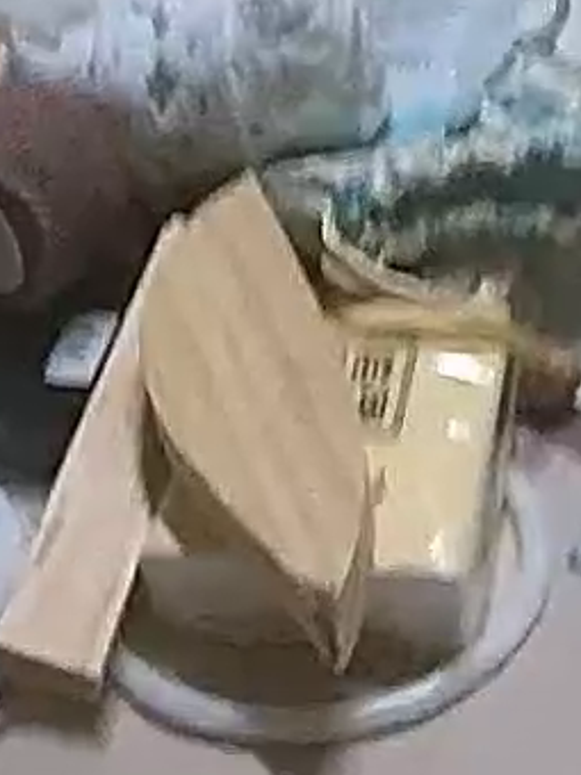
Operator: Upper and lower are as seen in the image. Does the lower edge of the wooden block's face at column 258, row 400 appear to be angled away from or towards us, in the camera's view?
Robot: Towards.
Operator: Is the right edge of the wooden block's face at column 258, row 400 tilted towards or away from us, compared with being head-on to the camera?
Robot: Towards.
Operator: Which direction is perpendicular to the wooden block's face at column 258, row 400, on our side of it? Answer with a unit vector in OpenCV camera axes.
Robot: [-0.14, -0.68, -0.72]
